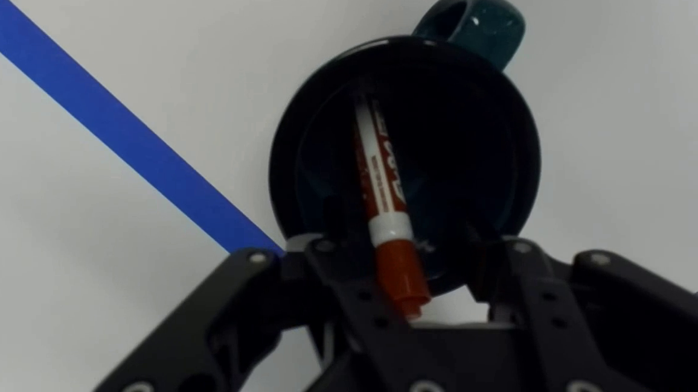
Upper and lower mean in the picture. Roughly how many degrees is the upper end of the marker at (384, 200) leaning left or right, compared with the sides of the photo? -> 12 degrees left
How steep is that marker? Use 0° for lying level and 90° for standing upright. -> 47 degrees
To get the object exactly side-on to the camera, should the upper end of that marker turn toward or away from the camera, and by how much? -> Turn it 29 degrees toward the camera
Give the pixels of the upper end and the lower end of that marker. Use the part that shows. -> (359, 85) and (409, 319)
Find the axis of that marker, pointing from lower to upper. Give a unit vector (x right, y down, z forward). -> (-0.14, -0.87, 0.47)
